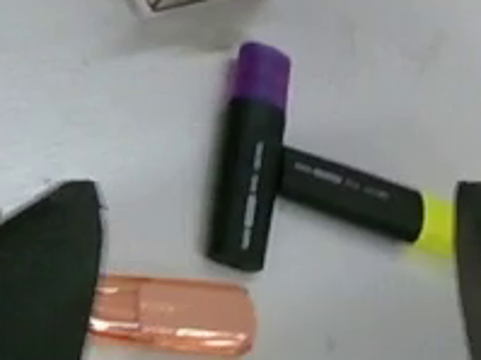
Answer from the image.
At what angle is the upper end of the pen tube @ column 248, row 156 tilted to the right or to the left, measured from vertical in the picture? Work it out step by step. Ends: upper column 266, row 44; lower column 230, row 269
Result: 9° right.
